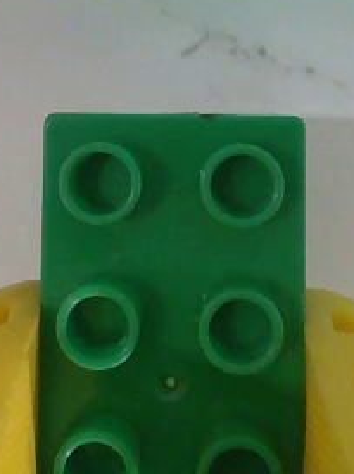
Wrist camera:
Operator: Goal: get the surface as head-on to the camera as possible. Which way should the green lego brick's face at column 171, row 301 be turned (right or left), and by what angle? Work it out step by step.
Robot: Normal (right, down, forward): [-0.03, 0.15, -0.99]
Result: turn it right by 2°
